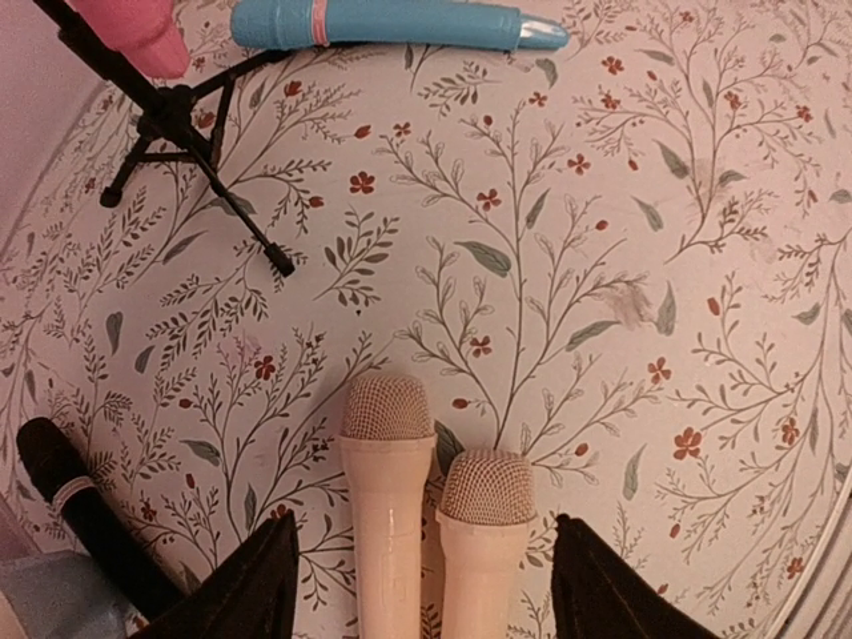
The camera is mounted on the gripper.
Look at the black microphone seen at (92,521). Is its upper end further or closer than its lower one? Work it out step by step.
Ends: upper (31,420); lower (166,614)
Axis, lower to upper (right, down, forward): [-0.73, -0.67, 0.14]
Result: further
